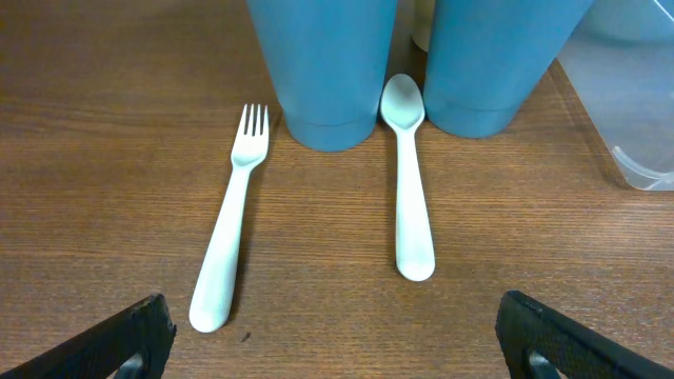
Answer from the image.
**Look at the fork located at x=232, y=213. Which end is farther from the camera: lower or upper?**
upper

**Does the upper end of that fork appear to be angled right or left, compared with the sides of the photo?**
right

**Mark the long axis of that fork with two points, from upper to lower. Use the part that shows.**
x=260, y=105 and x=201, y=332

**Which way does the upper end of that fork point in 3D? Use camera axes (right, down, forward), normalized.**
x=0.06, y=-0.83, z=0.56

